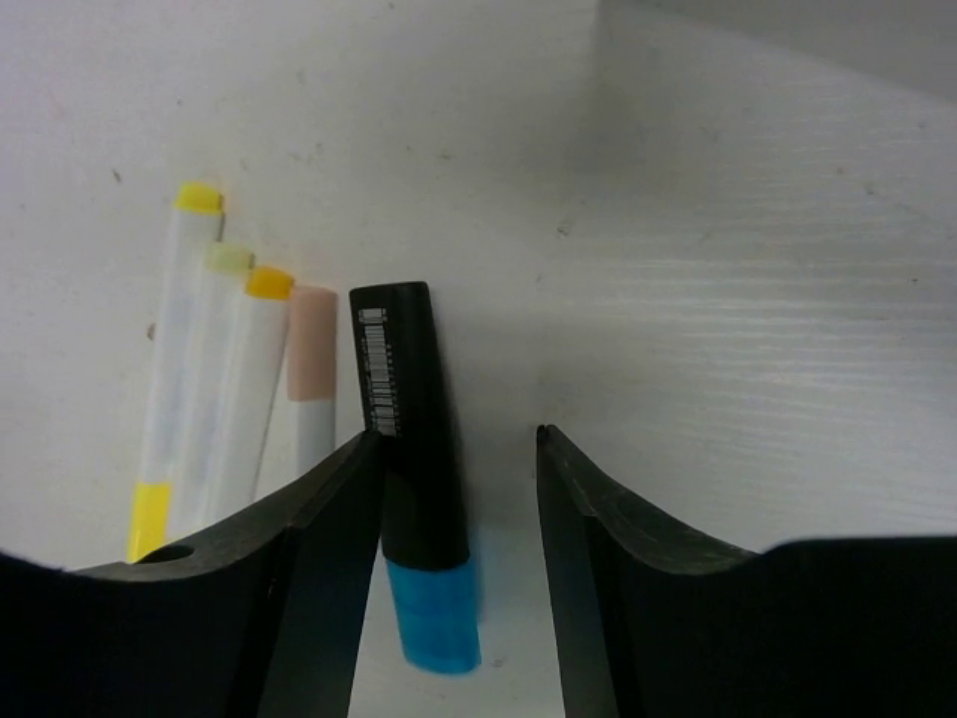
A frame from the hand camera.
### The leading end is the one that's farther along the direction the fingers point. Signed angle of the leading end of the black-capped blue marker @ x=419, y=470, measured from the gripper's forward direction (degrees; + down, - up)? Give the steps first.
Ends: upper x=392, y=283; lower x=449, y=675
Axis, lower to upper (right, down, forward): (-0.12, -0.98, -0.13)
Fingers: (0.00, -0.76, 0.65)
Result: -48

